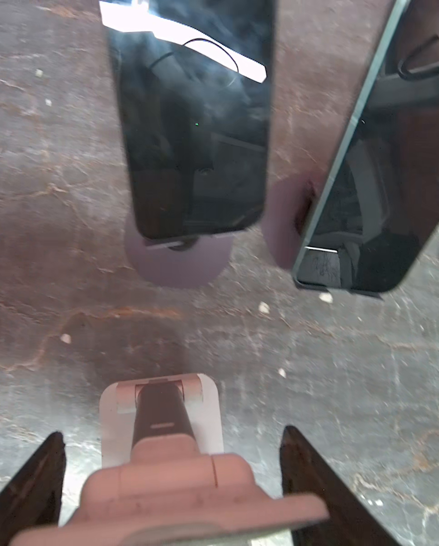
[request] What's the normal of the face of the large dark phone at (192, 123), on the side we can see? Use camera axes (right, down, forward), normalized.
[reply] x=0.22, y=0.50, z=-0.83
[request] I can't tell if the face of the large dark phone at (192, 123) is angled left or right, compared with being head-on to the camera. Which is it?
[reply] Right
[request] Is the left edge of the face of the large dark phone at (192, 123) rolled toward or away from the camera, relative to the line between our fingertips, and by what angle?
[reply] Toward by 5°
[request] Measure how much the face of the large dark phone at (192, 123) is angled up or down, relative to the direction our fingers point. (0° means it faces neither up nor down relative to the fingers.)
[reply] Down by 3°
